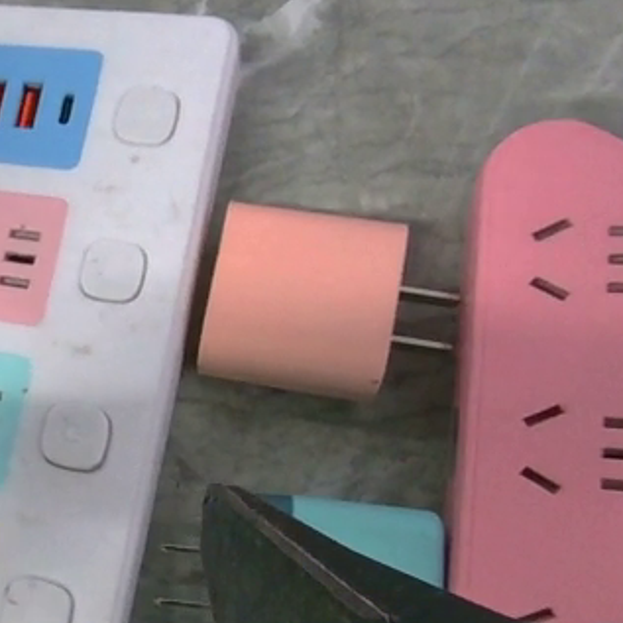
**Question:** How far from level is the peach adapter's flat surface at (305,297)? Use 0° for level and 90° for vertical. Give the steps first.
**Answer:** Normal (right, down, forward): x=-0.05, y=-0.31, z=-0.95
Up: x=0.09, y=-0.31, z=-0.95
Result: 8 deg

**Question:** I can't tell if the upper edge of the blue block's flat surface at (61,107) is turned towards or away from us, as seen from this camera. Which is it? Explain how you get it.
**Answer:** Normal (right, down, forward): x=0.09, y=-0.31, z=-0.95
Result: Away

